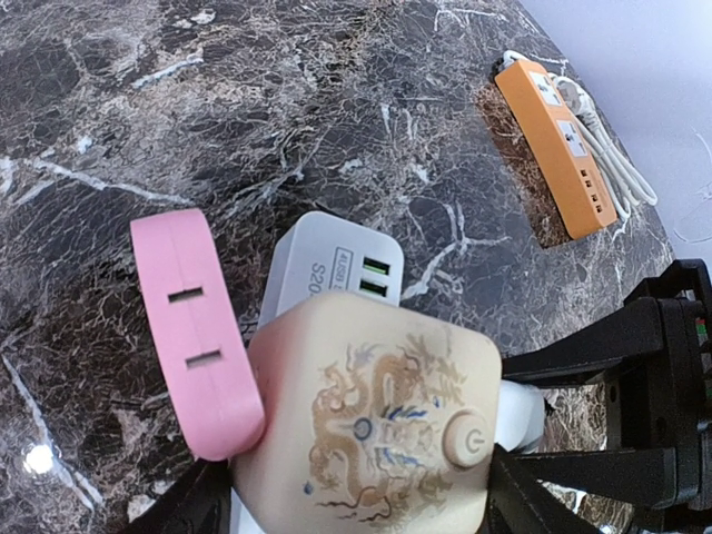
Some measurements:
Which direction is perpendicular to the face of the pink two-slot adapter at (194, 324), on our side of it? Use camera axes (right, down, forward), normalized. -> (0.37, -0.36, -0.86)
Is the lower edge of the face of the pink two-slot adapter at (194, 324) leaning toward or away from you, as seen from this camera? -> Toward me.
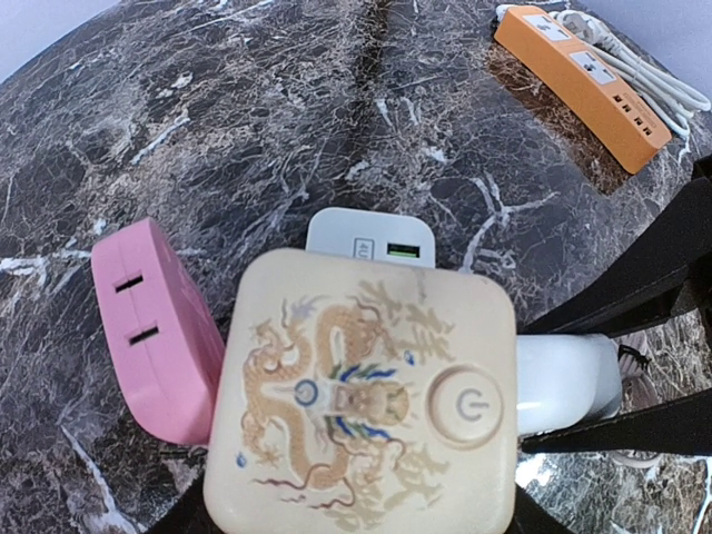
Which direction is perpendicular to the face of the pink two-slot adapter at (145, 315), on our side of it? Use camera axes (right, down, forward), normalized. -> (0.12, -0.45, -0.88)
